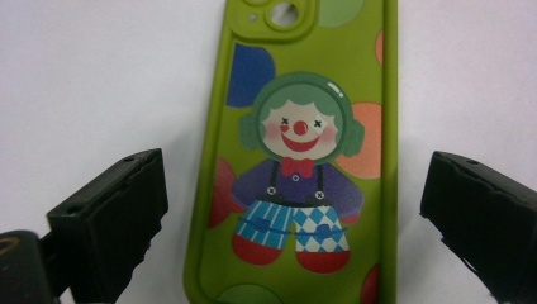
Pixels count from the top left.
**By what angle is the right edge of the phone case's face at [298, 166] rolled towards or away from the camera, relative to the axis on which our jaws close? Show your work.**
Normal (right, down, forward): (-0.09, -0.22, -0.97)
Line between the fingertips: (1.00, 0.00, 0.00)
Result: Towards by 5°.

